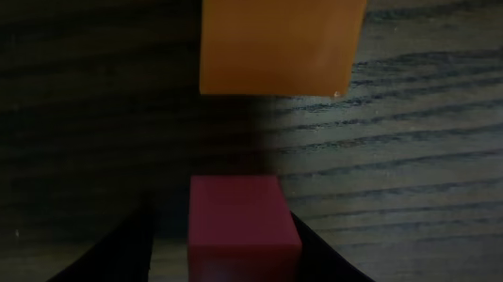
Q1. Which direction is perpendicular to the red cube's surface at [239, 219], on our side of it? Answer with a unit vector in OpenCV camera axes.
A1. (0.06, -0.85, -0.52)

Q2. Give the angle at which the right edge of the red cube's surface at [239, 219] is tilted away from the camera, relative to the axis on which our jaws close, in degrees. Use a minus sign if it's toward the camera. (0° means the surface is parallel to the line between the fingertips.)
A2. -1

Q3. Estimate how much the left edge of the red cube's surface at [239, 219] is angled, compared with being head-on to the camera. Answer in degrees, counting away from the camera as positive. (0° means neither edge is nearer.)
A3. -4

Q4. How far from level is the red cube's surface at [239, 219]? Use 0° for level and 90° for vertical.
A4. 88 degrees.

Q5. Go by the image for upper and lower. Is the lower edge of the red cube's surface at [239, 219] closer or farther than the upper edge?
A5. Closer.

